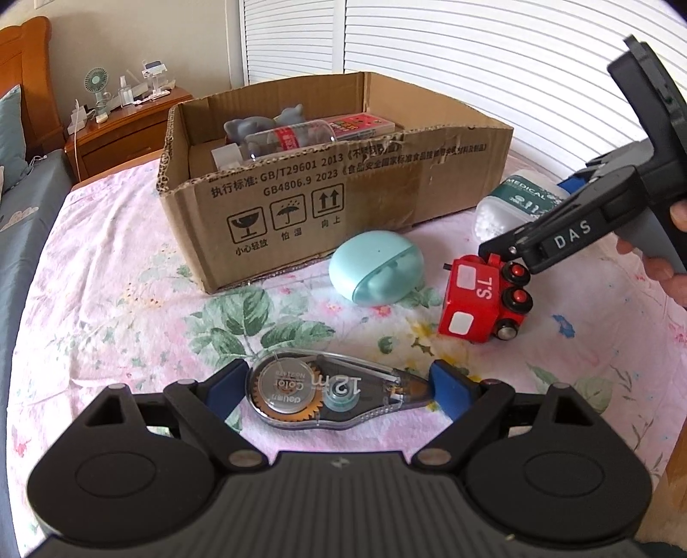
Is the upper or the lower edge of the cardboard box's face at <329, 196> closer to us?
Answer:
the upper edge
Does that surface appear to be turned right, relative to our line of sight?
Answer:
yes
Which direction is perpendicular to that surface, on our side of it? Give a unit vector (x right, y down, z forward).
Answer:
[0.45, 0.65, -0.61]
